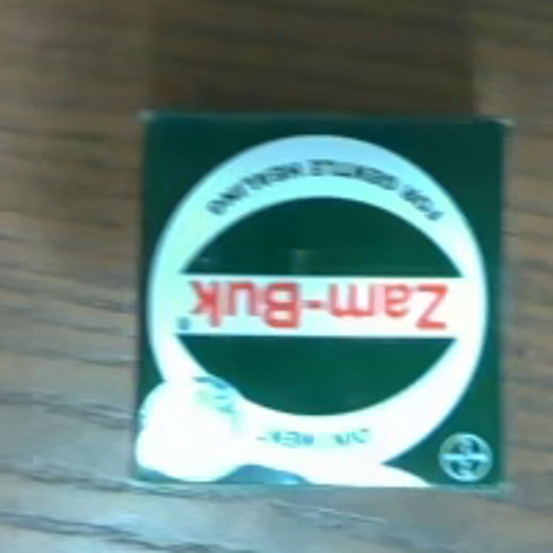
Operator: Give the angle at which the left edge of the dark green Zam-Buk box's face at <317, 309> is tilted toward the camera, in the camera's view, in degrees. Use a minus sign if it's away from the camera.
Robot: 2
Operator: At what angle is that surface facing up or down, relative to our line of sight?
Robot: down by 9 deg
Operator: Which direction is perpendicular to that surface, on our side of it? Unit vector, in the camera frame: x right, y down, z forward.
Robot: [0.00, 0.12, -0.99]
